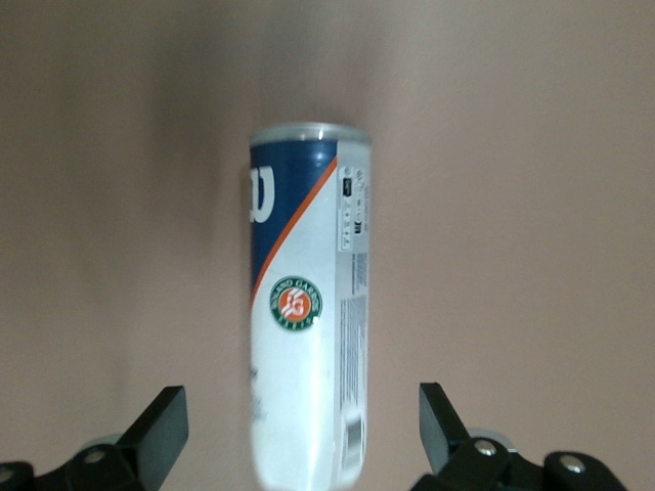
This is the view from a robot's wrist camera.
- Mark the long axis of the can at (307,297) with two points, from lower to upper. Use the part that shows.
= (310,490) and (305,122)
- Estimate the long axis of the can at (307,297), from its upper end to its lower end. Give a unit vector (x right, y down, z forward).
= x=0.01, y=1.00, z=0.02
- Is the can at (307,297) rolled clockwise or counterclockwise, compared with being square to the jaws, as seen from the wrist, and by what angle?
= 0 deg
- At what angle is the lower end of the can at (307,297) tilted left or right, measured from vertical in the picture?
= 1 deg right
